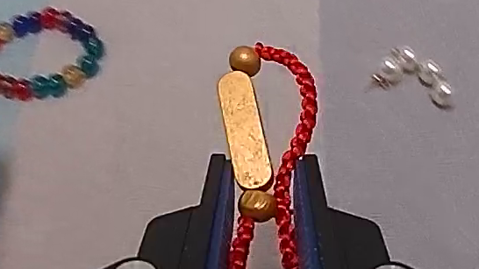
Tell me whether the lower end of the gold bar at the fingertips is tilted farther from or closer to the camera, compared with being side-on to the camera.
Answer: Closer to the camera.
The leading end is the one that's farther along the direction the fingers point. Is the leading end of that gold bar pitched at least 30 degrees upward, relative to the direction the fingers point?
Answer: Yes.
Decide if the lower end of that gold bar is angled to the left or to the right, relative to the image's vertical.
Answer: To the right.
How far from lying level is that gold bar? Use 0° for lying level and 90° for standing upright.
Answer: 4 degrees.
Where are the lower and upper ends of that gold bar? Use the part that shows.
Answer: (258, 190) and (230, 71)
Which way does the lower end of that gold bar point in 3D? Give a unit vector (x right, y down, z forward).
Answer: x=0.20, y=0.88, z=-0.43
